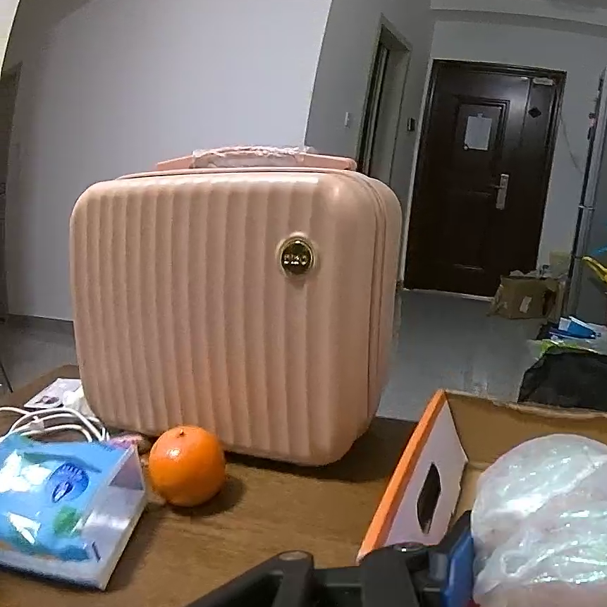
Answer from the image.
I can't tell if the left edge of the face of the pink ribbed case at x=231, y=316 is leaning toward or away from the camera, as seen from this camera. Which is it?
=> Away from the camera.
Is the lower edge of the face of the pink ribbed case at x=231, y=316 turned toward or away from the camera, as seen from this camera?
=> Away from the camera.
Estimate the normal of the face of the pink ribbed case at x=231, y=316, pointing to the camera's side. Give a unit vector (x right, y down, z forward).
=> (-0.38, 0.20, -0.90)
